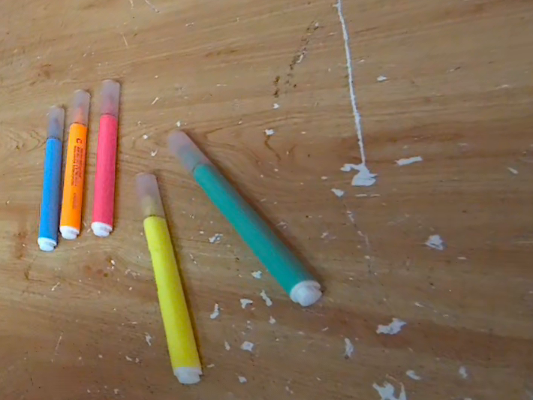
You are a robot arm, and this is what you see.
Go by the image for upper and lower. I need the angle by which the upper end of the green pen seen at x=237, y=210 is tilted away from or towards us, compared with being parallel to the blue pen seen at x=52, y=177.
away by 5°
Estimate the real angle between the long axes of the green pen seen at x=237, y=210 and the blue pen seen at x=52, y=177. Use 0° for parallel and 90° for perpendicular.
27°
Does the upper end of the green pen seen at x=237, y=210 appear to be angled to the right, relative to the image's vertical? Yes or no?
no
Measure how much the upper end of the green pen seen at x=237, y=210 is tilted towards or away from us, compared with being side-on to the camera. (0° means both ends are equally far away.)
away by 34°
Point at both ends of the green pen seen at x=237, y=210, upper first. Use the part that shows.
x=172, y=132 and x=313, y=302
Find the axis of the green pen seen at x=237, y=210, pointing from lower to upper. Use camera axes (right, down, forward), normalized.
[-0.53, -0.66, 0.53]
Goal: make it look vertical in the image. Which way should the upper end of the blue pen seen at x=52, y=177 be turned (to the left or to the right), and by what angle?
turn it left by 4°
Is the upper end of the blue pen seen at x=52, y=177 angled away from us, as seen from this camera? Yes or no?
yes
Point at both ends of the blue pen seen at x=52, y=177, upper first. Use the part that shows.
x=57, y=106 and x=48, y=251
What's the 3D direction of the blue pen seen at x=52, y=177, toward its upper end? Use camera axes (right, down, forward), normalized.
[-0.11, -0.87, 0.47]
